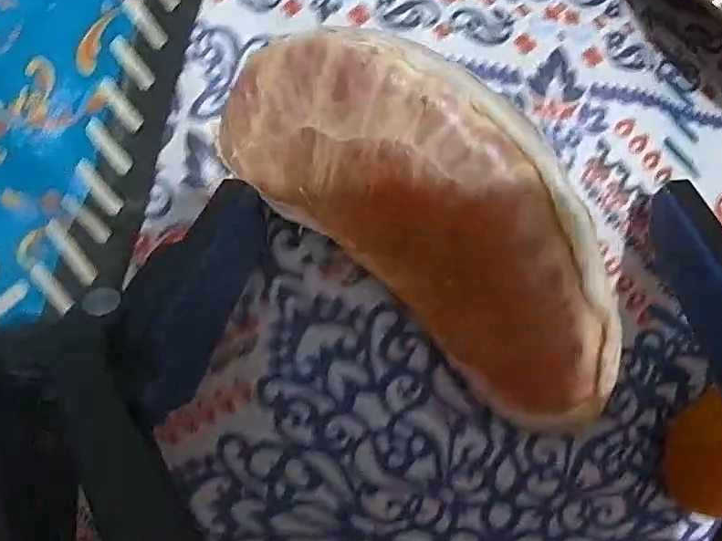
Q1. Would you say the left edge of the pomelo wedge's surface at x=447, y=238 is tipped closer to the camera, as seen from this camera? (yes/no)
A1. no

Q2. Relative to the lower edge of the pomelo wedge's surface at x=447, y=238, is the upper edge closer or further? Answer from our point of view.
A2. closer

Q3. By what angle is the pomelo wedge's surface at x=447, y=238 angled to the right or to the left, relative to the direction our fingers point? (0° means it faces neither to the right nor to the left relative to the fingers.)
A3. 14 deg left

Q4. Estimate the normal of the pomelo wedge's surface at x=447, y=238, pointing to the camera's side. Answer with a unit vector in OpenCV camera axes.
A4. x=-0.38, y=0.33, z=-0.86

